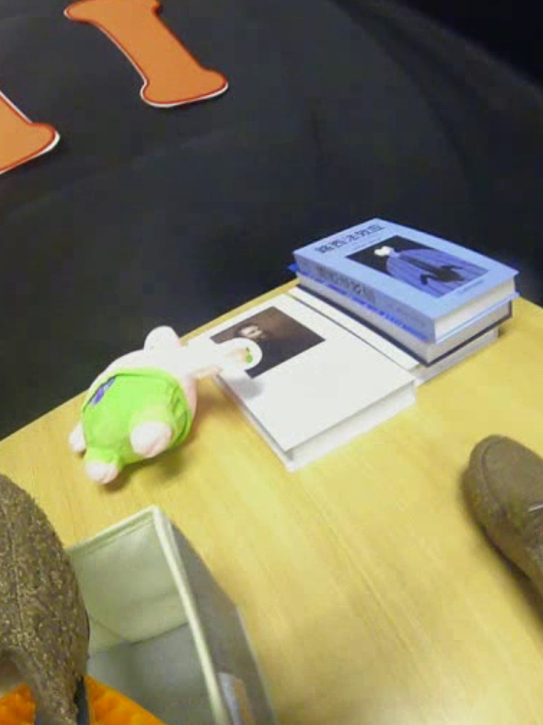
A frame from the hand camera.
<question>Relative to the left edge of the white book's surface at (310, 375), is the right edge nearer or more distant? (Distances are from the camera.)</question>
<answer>nearer</answer>
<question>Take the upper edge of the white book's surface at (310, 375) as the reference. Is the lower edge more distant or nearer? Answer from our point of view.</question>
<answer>nearer</answer>
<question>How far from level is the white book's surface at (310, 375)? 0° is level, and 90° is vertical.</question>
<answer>2°</answer>
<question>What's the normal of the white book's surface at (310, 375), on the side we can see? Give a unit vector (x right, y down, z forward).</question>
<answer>x=-0.23, y=-0.77, z=-0.59</answer>
